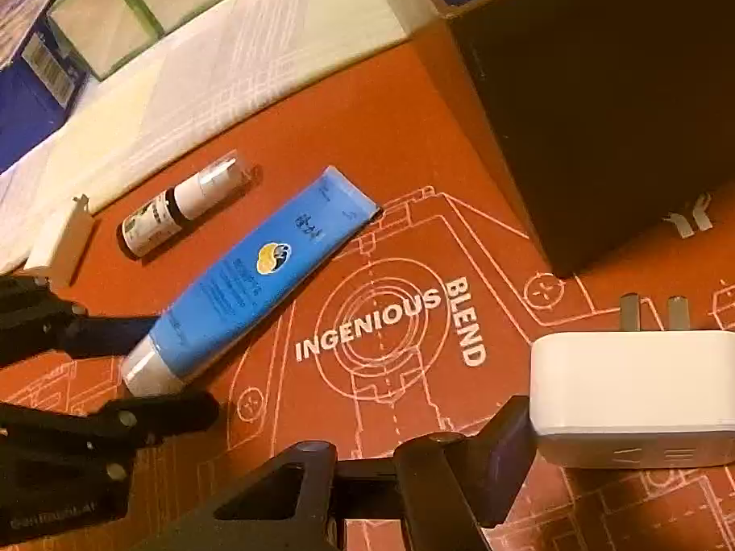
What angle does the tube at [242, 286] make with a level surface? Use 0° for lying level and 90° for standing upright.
12°
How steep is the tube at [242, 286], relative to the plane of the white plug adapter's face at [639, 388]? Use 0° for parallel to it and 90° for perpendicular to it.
9°
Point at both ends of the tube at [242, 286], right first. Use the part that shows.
[363, 186] and [132, 394]
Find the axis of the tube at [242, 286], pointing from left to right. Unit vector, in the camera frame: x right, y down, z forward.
(0.75, -0.63, 0.23)
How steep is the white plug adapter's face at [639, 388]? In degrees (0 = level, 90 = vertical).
5°
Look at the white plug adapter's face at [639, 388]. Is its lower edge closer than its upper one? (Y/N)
Y
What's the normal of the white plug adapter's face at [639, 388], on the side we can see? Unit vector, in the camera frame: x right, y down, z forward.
(-0.39, -0.49, -0.78)
